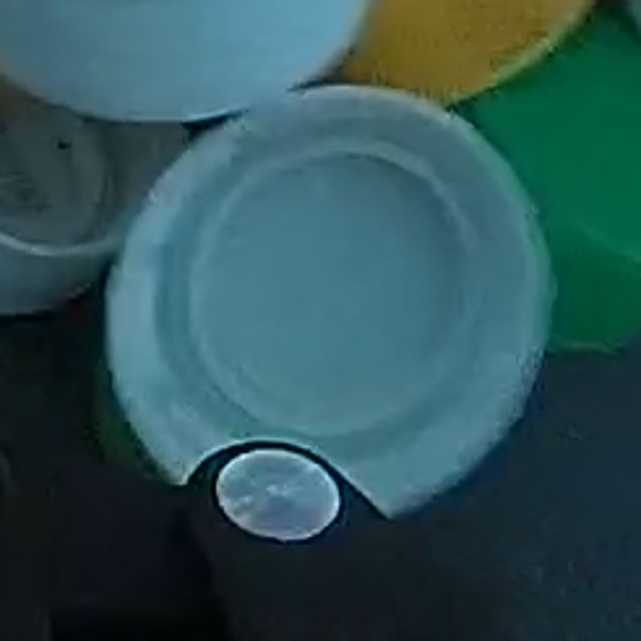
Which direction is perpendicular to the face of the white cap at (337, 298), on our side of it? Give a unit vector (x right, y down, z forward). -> [-0.02, 0.15, -0.99]
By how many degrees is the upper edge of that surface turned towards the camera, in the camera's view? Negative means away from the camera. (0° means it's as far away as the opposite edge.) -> 8
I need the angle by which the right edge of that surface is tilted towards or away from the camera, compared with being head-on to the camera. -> Towards by 1 deg.
